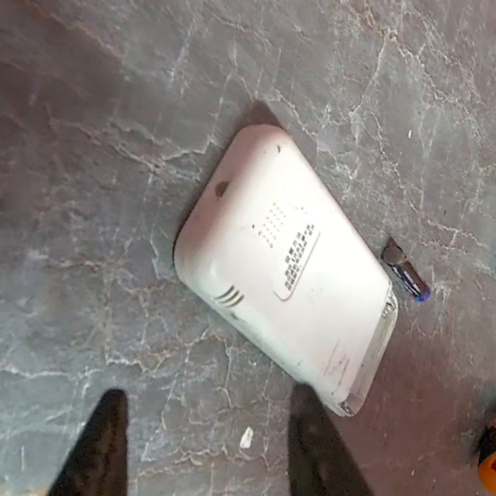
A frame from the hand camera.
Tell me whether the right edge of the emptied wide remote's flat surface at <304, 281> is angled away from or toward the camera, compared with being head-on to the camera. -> away from the camera
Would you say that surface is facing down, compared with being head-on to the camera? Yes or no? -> yes
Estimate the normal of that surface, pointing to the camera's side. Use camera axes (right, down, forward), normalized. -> x=0.72, y=0.26, z=-0.64
